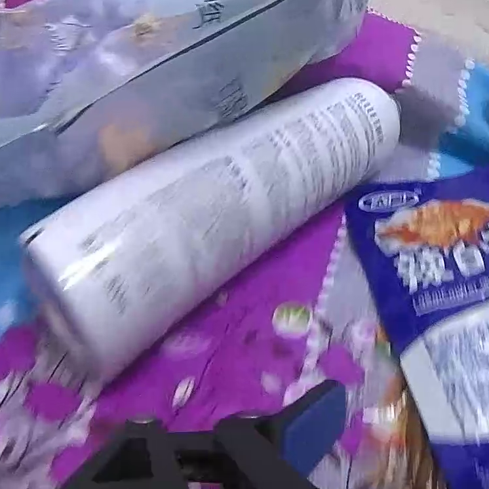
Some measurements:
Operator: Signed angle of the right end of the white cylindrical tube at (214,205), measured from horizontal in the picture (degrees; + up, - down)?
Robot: 34
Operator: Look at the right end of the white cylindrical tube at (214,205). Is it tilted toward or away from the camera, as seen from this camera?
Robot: Away from the camera.
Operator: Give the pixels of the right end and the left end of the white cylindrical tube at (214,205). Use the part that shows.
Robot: (395,99) and (50,331)
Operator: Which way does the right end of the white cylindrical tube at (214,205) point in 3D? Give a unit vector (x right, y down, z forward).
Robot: x=0.67, y=-0.50, z=0.56
